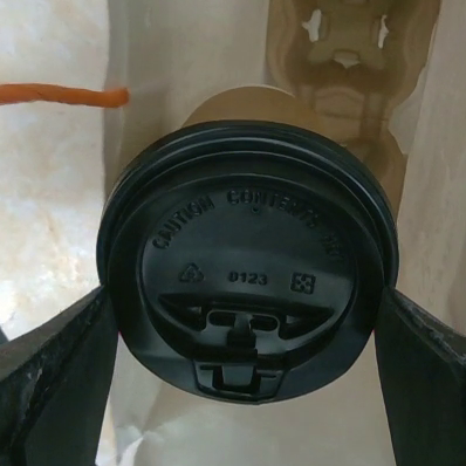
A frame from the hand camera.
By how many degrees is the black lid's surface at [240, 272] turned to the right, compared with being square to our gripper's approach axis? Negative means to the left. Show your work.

Normal (right, down, forward): x=-0.04, y=0.41, z=-0.91
Fingers: x=0.03, y=-0.78, z=0.63
Result: 0

